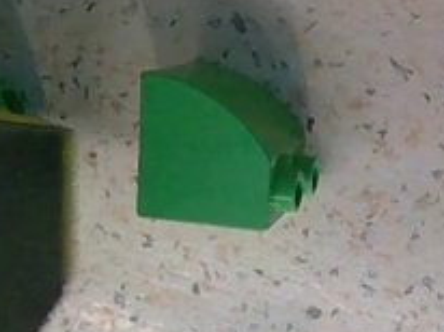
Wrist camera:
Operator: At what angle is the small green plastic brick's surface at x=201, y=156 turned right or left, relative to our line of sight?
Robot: 20 degrees left
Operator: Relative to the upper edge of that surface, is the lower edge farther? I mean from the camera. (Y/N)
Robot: Y
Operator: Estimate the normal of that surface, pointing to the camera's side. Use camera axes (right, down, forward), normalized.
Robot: x=-0.32, y=0.18, z=-0.93
